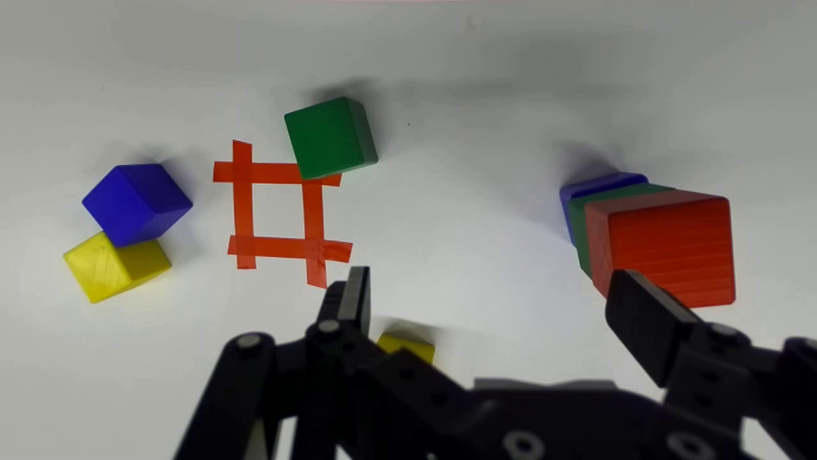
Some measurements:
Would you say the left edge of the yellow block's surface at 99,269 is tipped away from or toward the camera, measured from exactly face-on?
Away
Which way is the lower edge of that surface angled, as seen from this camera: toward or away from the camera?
Away
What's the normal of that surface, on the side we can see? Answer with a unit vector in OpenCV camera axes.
(-0.13, 0.16, -0.98)
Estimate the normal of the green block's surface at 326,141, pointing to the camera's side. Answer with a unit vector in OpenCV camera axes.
(-0.15, 0.17, -0.97)
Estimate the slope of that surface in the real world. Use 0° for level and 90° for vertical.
0°
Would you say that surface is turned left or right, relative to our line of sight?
Left
